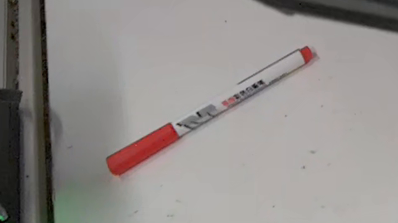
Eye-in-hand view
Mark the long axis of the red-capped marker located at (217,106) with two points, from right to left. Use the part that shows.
(312,50) and (108,170)
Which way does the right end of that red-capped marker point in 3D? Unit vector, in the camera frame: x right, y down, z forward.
[0.86, -0.51, 0.07]
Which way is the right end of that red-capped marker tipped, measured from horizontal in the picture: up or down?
up
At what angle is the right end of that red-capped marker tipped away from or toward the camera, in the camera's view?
6° away
